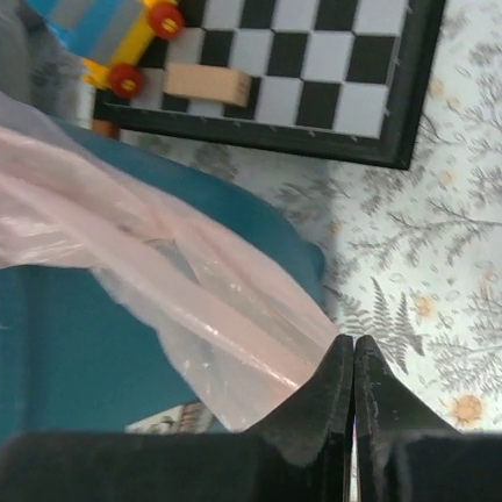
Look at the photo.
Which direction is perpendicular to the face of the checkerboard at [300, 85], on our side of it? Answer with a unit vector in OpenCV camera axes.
(-0.60, -0.05, -0.80)

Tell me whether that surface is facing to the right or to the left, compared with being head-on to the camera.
Left

